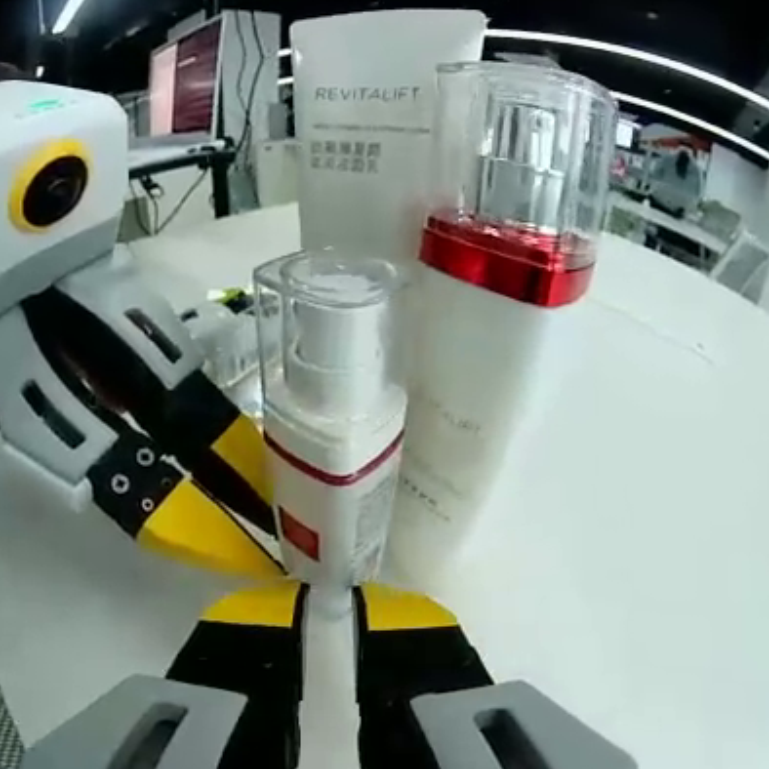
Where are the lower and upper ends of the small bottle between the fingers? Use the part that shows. (334,607) and (334,250)
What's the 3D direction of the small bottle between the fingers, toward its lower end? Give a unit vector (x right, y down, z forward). (-0.06, 0.87, 0.49)
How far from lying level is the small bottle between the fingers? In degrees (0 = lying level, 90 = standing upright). 83 degrees
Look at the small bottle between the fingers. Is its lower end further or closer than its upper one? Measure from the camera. further
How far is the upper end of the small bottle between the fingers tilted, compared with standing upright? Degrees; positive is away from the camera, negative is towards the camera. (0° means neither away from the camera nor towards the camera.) 6
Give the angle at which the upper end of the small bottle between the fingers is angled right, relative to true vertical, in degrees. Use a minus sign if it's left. -2
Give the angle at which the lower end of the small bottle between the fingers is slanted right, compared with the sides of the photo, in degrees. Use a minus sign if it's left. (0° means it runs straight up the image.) 0
